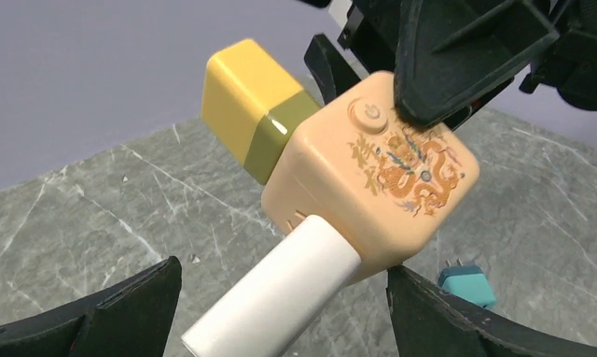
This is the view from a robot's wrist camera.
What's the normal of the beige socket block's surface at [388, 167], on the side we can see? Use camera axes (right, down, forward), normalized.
(0.29, -0.43, -0.86)
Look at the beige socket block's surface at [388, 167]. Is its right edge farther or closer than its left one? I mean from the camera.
farther
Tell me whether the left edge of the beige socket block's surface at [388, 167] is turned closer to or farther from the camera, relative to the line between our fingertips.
closer
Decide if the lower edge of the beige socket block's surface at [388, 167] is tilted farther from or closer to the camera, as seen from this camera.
closer
